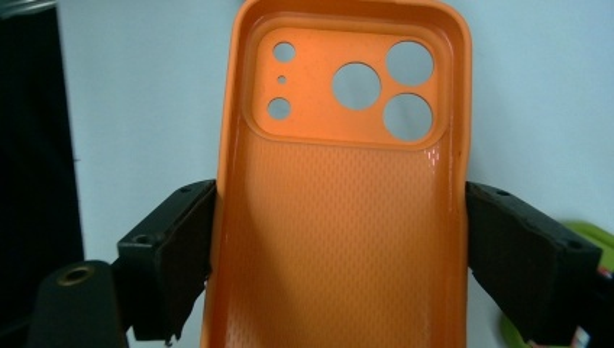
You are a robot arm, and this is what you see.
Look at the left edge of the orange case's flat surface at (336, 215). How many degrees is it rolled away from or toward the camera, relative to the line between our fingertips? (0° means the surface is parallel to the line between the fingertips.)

away by 1°

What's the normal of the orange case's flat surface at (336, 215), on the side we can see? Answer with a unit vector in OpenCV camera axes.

x=-0.01, y=-0.14, z=-0.99

